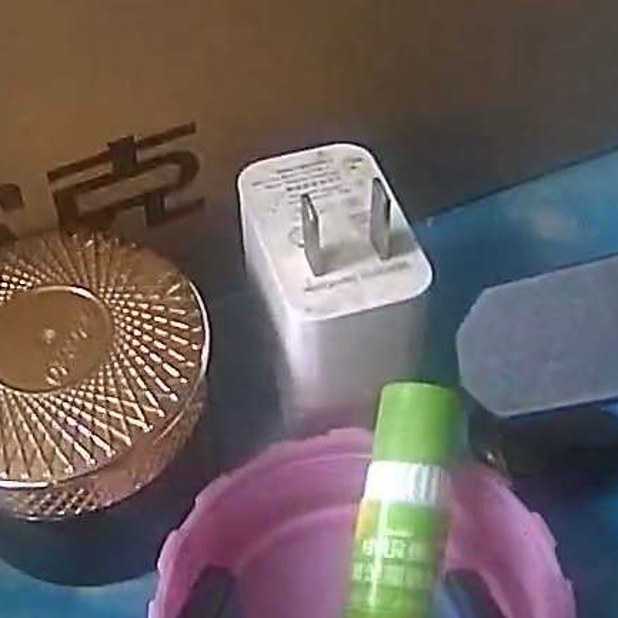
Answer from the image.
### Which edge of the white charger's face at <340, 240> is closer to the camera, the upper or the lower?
Lower.

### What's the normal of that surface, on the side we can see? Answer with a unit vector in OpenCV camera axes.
x=-0.02, y=-0.64, z=-0.77

